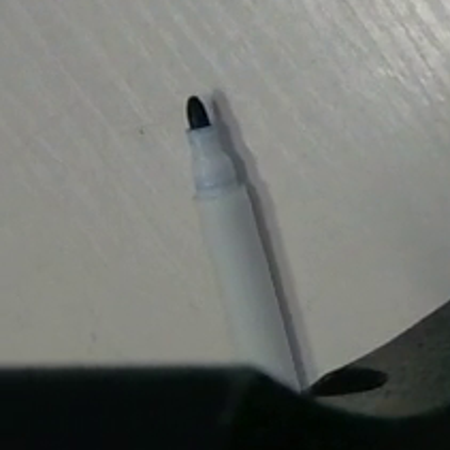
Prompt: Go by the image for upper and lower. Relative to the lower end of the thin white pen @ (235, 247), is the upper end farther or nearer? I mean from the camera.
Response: nearer

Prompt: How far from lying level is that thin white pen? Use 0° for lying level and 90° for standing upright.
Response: 0 deg

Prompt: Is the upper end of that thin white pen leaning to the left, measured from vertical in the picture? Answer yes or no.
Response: yes

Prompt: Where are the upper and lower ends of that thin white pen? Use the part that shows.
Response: (193, 97) and (277, 396)

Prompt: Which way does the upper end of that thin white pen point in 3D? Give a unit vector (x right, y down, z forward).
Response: [-0.26, -0.94, -0.24]

